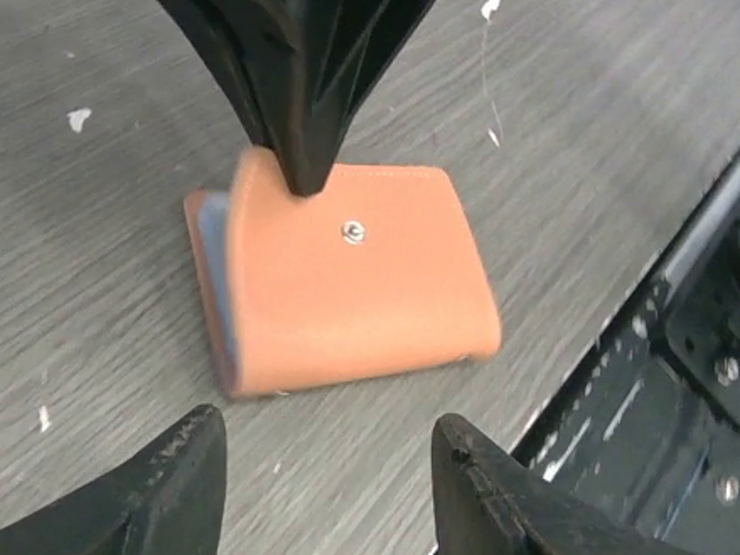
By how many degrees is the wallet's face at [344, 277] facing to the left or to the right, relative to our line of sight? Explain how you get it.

Normal (right, down, forward): (0.48, -0.39, -0.78)
Result: 30° right

